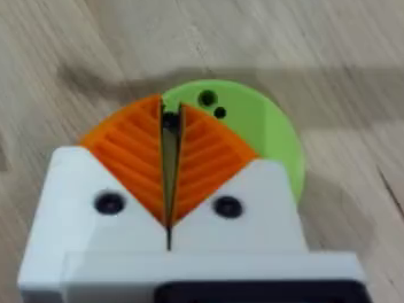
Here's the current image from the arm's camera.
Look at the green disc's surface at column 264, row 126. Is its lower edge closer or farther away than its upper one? closer
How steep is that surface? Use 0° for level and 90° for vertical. 14 degrees
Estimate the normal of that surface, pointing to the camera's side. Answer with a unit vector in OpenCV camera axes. (-0.11, -0.09, -0.99)
